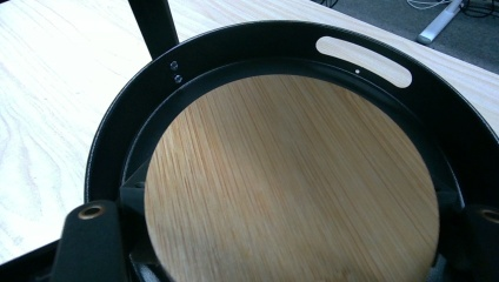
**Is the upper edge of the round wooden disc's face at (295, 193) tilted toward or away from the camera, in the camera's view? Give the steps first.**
Normal (right, down, forward): [0.00, -0.52, -0.85]
Result: Away

